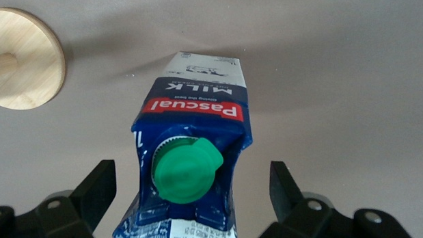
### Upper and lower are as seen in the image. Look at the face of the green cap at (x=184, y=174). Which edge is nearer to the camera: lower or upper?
the upper edge

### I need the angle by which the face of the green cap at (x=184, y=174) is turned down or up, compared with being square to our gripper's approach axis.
1 degree down

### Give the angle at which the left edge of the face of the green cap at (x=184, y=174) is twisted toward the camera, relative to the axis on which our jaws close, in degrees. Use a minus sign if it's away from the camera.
4

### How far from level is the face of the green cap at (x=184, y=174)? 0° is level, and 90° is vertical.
12 degrees

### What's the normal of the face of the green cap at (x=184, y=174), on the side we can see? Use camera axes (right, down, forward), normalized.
x=0.07, y=0.25, z=-0.97

